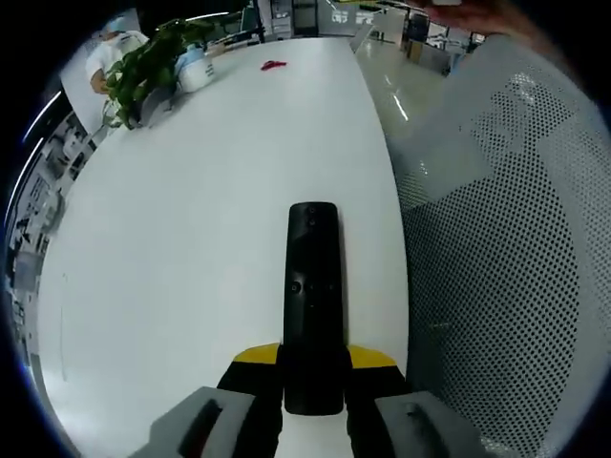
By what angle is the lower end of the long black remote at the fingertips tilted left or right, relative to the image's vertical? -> 0°
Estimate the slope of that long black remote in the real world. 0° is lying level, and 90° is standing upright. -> 2°
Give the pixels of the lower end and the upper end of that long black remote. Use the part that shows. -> (312, 414) and (314, 202)
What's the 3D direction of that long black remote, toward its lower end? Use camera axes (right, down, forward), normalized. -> [-0.03, 0.89, -0.46]
